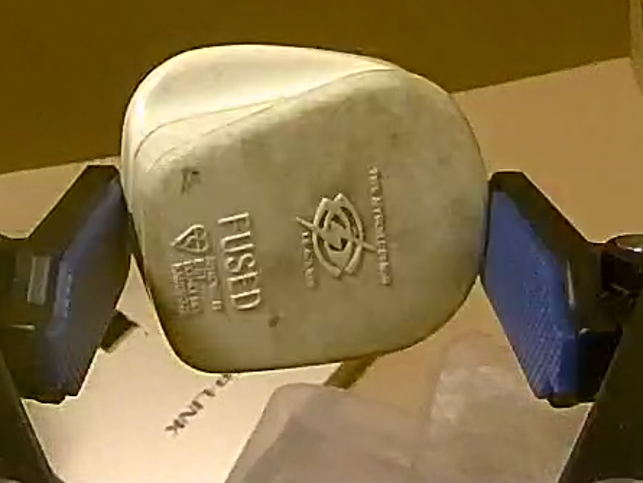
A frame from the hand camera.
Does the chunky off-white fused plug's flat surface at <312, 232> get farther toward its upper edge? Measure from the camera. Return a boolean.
false
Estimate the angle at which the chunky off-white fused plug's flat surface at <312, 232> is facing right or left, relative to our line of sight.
right by 7 deg
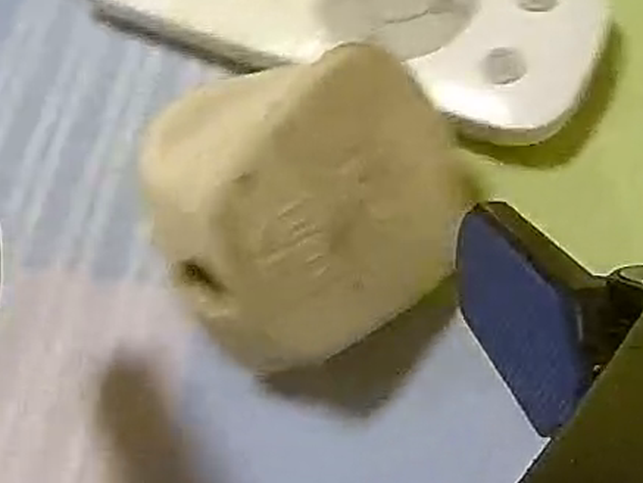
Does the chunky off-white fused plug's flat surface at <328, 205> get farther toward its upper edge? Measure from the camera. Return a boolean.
false
